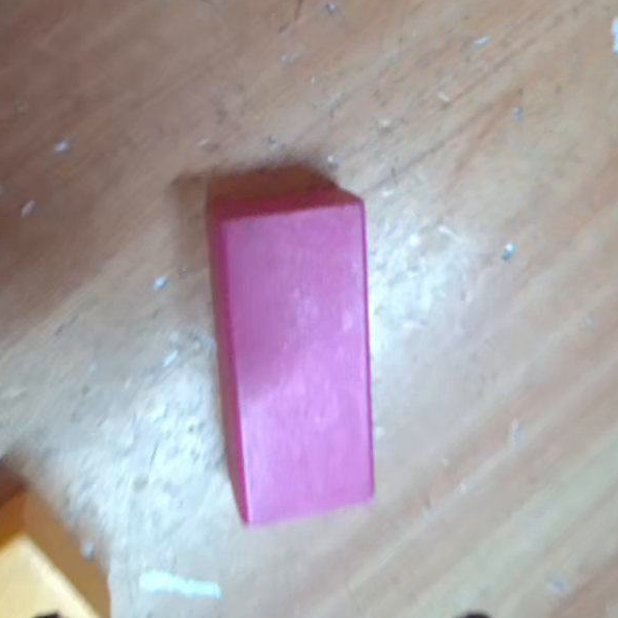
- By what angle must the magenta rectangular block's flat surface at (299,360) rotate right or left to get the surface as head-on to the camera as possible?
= Turn it left by 15°.
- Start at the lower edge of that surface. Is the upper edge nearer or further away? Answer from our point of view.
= Nearer.
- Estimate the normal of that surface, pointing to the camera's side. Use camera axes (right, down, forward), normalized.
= [0.26, 0.32, -0.91]
